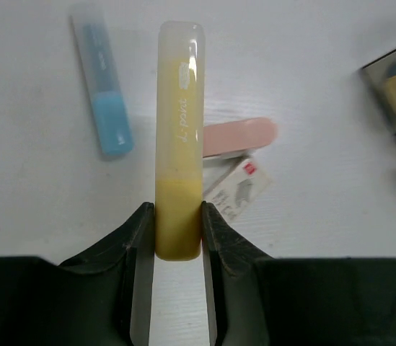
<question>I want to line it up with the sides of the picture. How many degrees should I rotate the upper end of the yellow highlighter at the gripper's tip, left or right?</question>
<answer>turn it 1° left</answer>
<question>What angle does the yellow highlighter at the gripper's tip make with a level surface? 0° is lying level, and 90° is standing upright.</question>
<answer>5°</answer>
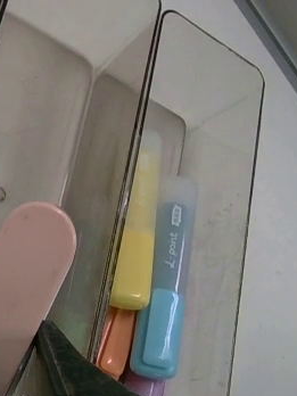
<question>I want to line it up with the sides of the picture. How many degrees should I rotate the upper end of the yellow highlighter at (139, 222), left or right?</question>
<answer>turn it 8° left</answer>
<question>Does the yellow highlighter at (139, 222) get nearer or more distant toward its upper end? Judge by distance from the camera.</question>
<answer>more distant</answer>
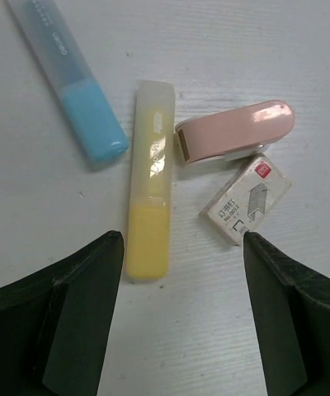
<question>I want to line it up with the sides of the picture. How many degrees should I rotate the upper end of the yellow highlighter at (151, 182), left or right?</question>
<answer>turn it 2° left</answer>
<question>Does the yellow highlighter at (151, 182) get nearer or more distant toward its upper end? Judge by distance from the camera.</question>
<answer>more distant</answer>
